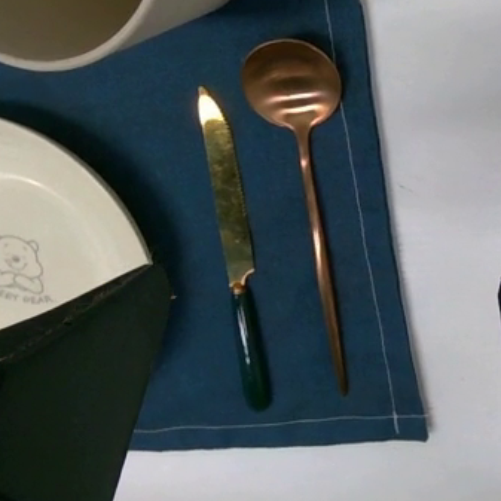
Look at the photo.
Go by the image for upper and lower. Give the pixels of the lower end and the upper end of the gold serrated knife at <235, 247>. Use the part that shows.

<260, 409> and <211, 87>

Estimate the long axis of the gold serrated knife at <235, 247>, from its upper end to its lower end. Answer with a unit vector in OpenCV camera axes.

[0.14, 0.93, 0.34]

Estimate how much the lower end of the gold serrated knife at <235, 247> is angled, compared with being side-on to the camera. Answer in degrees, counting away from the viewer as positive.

21

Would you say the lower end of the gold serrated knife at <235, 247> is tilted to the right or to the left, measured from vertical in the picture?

right

